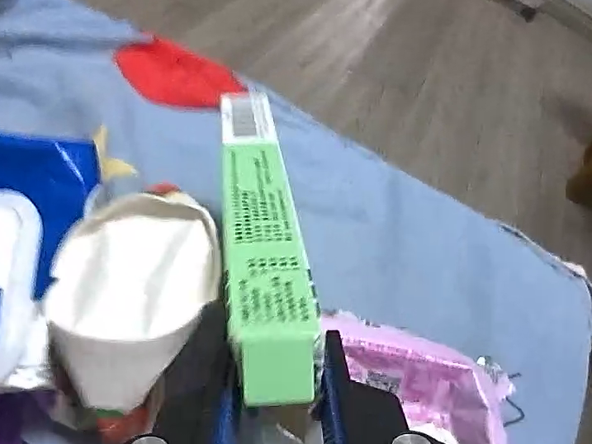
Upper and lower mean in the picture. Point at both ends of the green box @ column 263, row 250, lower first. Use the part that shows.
column 284, row 406 and column 243, row 94
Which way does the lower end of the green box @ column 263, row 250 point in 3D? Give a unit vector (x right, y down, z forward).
[0.13, 0.59, -0.80]
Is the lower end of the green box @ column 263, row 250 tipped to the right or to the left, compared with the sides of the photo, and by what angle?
8 degrees to the right.
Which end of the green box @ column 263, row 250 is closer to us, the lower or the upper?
The lower end.
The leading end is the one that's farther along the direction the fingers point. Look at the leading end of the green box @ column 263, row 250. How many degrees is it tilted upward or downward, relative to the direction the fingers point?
22 degrees upward.
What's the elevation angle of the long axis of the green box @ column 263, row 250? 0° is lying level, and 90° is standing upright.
17 degrees.
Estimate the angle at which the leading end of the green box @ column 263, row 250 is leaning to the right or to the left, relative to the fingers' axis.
7 degrees to the left.
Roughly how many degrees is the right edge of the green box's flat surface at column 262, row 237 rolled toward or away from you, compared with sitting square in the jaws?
2 degrees toward me.
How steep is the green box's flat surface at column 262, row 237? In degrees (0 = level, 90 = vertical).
22 degrees.
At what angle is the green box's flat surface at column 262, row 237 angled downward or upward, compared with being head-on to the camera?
53 degrees upward.
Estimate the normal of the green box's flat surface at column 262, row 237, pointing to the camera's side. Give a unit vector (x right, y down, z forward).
[-0.01, -0.81, -0.58]
